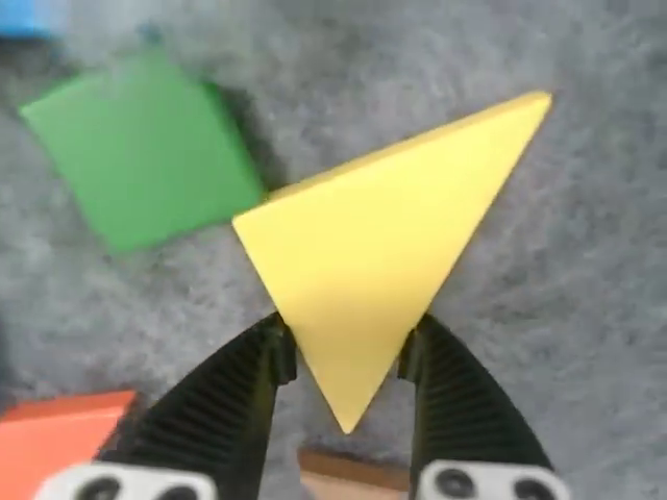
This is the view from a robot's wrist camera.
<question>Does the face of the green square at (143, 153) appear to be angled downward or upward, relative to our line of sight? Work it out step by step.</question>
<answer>Normal (right, down, forward): (0.09, 0.40, -0.91)
Result: downward</answer>
